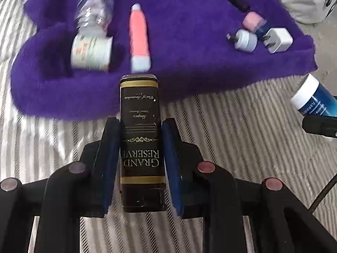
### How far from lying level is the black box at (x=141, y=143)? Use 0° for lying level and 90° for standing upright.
9 degrees

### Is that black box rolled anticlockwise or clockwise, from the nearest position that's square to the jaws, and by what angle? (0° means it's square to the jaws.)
anticlockwise by 3 degrees

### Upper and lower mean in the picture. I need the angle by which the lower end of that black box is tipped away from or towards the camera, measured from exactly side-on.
towards the camera by 7 degrees

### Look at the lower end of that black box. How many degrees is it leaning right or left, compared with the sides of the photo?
right by 2 degrees

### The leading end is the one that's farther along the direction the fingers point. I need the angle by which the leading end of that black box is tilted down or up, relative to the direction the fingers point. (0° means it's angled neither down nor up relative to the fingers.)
up by 49 degrees

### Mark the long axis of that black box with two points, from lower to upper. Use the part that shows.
(x=144, y=212) and (x=138, y=74)

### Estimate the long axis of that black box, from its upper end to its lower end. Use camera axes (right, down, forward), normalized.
(0.08, 0.98, -0.18)

